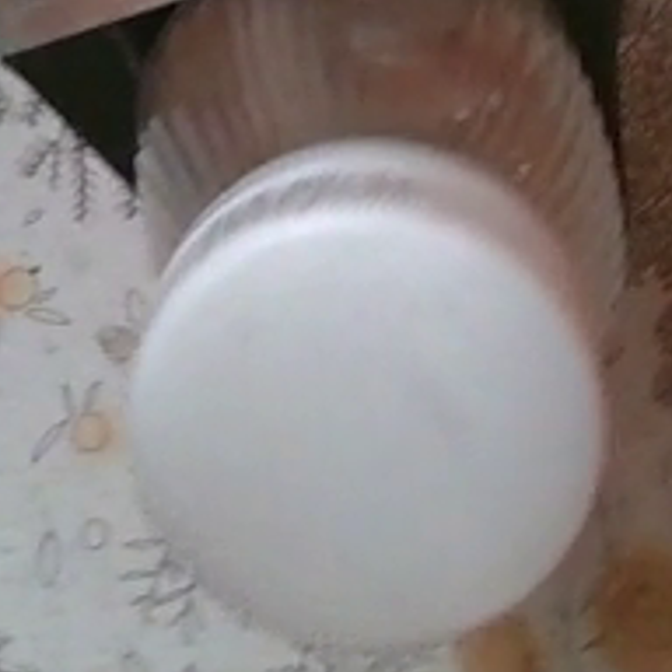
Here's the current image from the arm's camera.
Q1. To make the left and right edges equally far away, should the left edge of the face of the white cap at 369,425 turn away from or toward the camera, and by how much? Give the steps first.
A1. Normal (right, down, forward): [0.03, 0.48, -0.87]
Result: Turn it 3° away from the camera.

